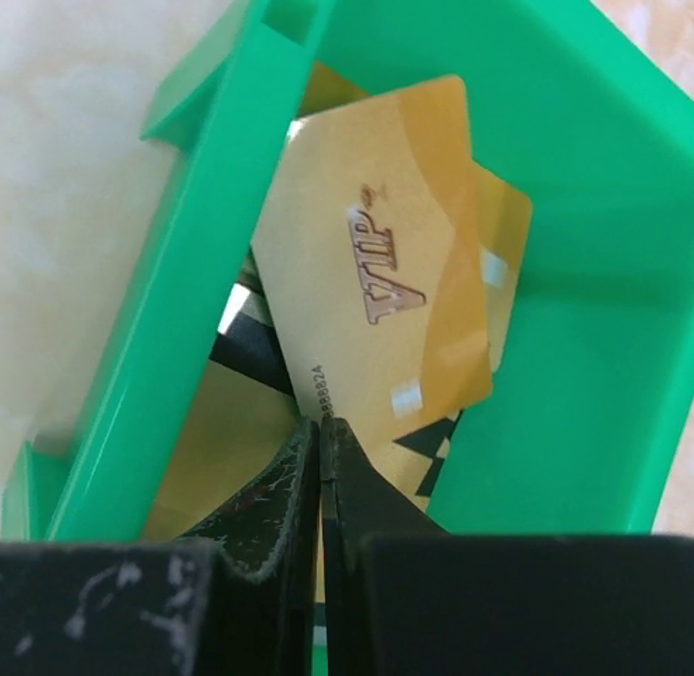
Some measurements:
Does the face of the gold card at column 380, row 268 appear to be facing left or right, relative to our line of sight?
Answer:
right
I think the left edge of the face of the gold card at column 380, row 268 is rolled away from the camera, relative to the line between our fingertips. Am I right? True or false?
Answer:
false
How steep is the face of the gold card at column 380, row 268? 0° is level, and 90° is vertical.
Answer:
10 degrees
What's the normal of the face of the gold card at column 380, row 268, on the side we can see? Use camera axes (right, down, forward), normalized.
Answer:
x=0.35, y=0.22, z=-0.91
